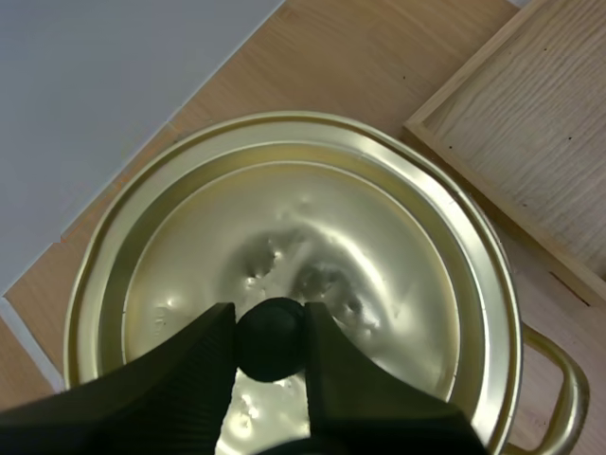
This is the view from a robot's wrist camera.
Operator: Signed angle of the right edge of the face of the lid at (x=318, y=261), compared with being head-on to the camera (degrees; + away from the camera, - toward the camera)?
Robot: -6
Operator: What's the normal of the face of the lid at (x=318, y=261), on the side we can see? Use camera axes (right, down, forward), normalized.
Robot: [-0.14, -0.04, -0.99]
